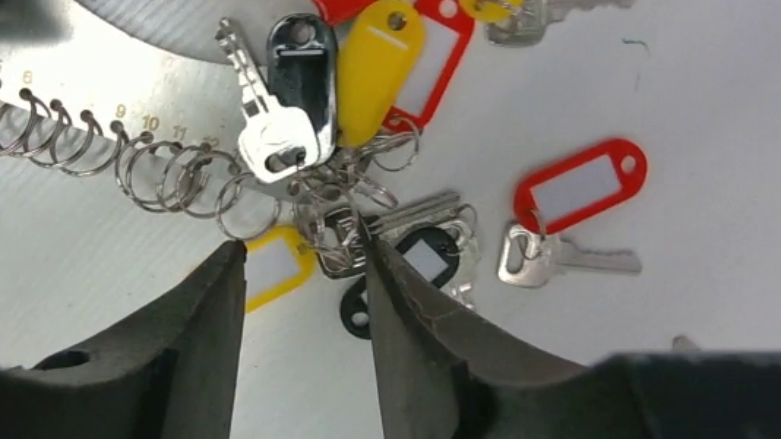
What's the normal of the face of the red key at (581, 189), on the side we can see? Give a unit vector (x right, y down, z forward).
(0.19, 0.18, -0.97)

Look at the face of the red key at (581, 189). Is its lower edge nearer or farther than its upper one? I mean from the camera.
Farther

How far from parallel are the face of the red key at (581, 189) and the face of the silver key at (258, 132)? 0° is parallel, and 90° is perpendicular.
11 deg

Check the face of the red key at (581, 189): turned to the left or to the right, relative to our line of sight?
Right

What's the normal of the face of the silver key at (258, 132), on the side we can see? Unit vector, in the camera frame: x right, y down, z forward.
(-0.01, 0.20, -0.98)

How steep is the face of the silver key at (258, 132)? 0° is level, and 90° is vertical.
11 deg

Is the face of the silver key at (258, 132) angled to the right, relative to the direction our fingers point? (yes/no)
No

